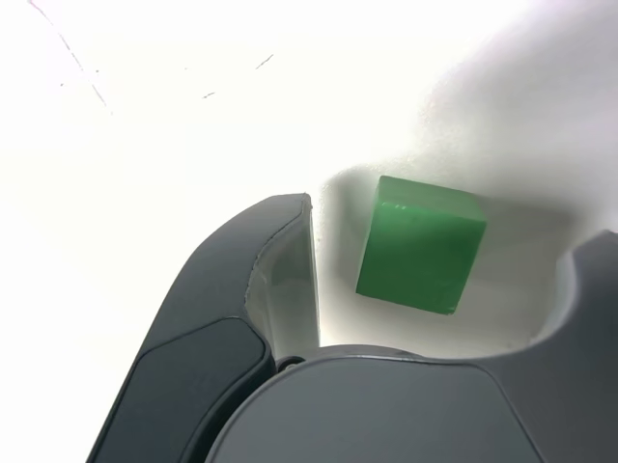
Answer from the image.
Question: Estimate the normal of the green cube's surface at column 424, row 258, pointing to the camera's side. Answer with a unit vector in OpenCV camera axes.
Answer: x=-0.14, y=0.35, z=-0.93

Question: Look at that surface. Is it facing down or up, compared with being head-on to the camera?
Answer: down

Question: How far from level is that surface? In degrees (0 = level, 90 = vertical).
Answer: 5°

